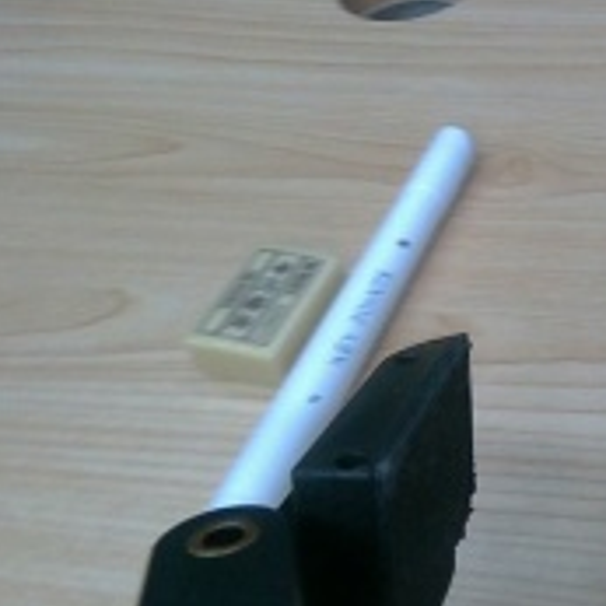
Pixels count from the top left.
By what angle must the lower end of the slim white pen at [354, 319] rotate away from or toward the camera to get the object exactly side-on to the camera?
Turn it 35° away from the camera
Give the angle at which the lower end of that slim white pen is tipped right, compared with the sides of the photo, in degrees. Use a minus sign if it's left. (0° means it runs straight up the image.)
-31
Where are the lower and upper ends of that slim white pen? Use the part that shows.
[236, 517] and [466, 133]
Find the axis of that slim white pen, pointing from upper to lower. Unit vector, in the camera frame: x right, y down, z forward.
[-0.45, 0.72, -0.53]
